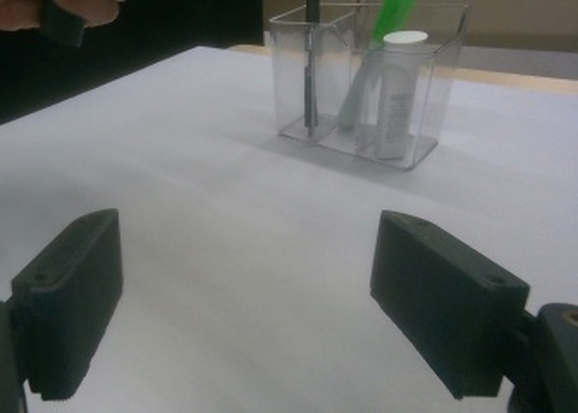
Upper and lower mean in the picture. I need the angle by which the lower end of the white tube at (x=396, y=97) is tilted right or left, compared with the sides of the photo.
left by 7°
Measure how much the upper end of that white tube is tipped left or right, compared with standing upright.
left by 1°
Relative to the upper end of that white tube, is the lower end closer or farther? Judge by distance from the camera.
farther
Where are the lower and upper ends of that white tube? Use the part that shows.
(x=389, y=158) and (x=405, y=31)
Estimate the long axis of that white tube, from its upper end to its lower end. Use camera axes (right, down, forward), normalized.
(0.04, 0.79, 0.61)
